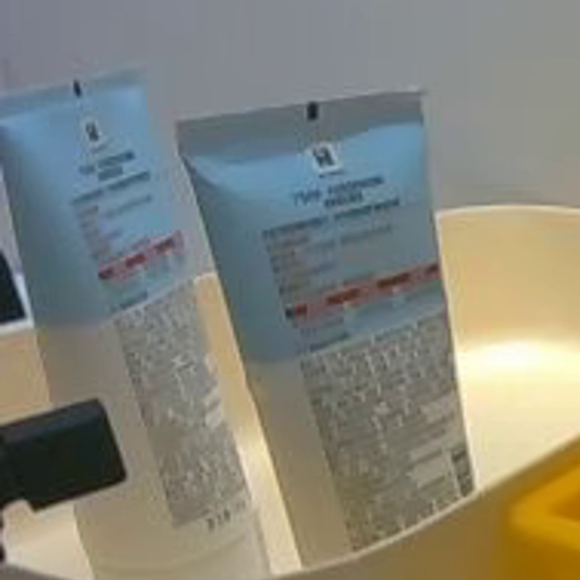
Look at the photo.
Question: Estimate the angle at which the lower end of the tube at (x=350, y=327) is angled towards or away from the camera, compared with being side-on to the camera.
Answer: 6° away from the camera.

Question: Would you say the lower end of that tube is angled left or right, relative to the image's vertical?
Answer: Right.

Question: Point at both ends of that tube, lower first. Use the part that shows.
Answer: (x=387, y=549) and (x=312, y=95)

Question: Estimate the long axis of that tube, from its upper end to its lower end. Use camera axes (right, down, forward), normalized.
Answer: x=0.13, y=0.99, z=0.07

